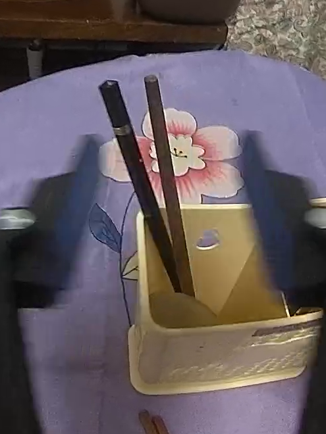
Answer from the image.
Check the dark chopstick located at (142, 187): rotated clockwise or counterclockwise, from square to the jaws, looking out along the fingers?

CCW

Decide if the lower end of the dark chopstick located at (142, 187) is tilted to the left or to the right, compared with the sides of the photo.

right

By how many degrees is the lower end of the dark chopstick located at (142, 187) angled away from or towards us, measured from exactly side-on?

32 degrees away

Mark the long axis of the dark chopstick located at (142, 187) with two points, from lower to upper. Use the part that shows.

(181, 291) and (107, 80)

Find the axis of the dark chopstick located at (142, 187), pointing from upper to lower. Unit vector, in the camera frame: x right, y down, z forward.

x=0.26, y=0.78, z=0.57

